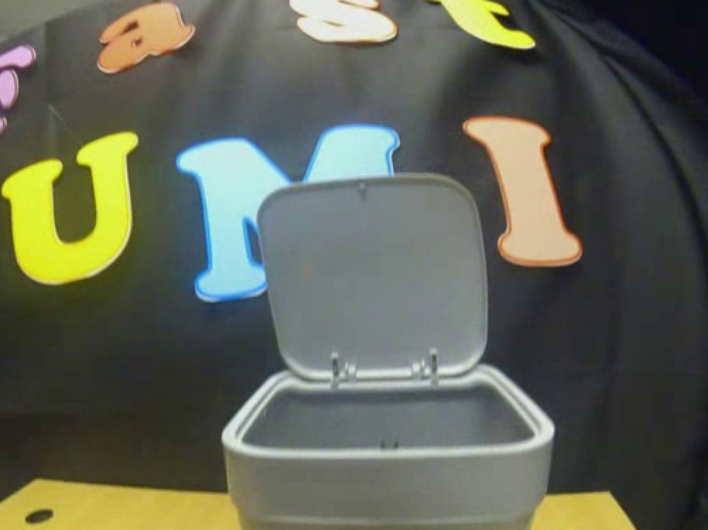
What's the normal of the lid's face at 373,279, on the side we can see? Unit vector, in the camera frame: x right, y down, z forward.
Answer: x=0.03, y=0.08, z=-1.00
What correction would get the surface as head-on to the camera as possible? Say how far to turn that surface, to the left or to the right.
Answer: Turn it 4° left
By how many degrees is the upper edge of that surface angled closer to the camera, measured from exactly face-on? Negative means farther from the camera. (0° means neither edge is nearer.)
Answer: 7
